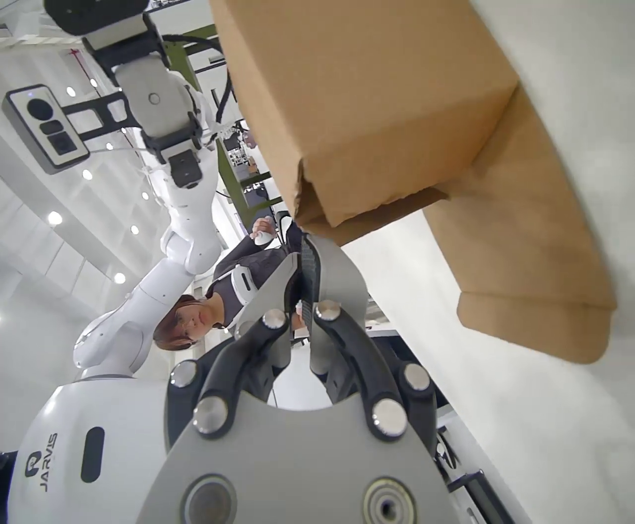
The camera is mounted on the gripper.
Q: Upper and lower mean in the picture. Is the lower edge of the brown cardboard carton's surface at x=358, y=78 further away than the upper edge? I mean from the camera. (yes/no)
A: no
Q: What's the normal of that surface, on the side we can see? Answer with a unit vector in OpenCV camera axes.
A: x=0.05, y=-0.09, z=-0.99
